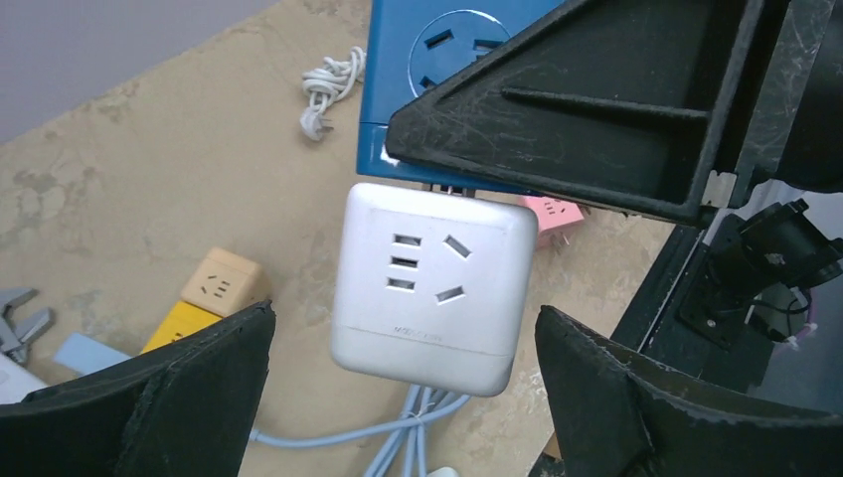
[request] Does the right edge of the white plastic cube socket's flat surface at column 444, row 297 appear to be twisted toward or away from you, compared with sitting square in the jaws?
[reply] toward me
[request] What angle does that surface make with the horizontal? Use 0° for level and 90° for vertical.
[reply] 35 degrees
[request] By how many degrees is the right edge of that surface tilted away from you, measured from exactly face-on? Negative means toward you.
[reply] -6
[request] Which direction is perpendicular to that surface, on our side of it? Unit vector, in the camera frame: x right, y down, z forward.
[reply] x=-0.16, y=0.05, z=-0.99
